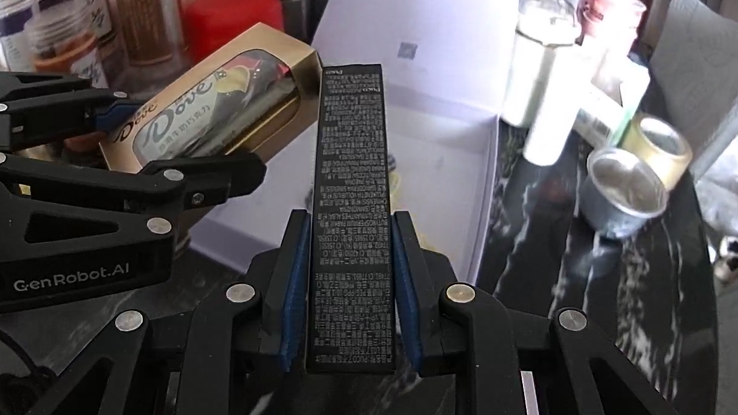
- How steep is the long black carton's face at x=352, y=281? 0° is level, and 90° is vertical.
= 14°
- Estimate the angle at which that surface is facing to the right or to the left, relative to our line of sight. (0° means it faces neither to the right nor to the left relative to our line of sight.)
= to the left by 3°
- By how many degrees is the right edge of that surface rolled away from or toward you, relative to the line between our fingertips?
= toward me by 4°
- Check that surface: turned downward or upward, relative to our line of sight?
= upward
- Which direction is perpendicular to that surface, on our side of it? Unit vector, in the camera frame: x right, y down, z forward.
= [-0.02, -0.46, -0.89]
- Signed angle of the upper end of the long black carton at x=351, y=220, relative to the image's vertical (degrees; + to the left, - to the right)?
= 0
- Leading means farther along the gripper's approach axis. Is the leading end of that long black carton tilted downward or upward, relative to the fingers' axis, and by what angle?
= upward by 37°
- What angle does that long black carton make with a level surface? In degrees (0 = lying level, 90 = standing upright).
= 15°
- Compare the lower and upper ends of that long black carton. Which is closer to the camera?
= the lower end
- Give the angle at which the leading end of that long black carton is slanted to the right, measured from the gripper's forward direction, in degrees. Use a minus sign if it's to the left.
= 0
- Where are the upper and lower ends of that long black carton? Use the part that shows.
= x=351, y=64 and x=351, y=374
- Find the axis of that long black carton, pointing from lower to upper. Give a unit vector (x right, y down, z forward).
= [-0.03, -0.90, 0.43]
